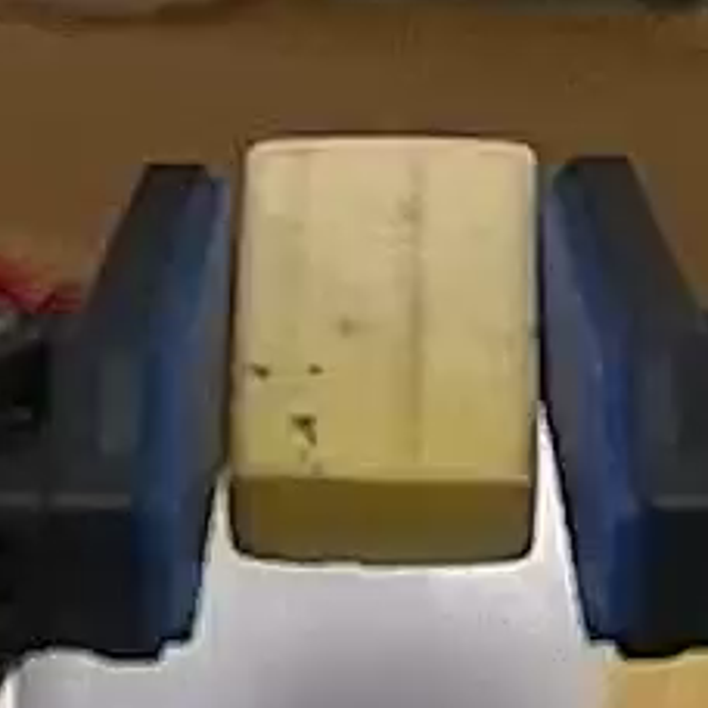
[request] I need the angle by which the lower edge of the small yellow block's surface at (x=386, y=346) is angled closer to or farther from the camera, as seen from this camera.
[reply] closer to the camera by 27 deg
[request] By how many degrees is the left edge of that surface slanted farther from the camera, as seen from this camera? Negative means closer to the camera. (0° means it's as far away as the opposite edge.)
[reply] 1
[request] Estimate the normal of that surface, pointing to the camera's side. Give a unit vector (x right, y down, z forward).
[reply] [-0.02, -0.45, -0.89]
